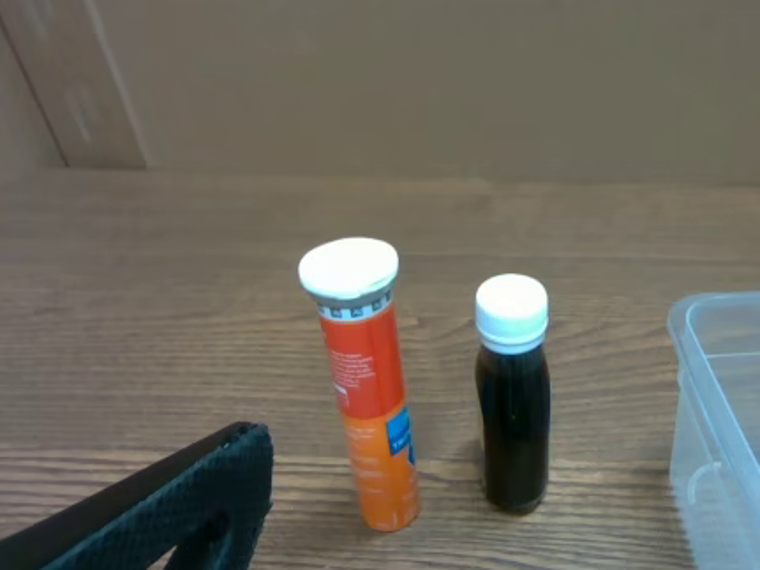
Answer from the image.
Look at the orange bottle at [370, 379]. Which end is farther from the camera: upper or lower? lower
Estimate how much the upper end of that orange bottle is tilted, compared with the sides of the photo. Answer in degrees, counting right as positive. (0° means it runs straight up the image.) -9
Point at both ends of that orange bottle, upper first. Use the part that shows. [348, 238] and [393, 531]
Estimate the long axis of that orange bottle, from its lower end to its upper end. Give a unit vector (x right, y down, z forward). (-0.10, -0.83, -0.55)
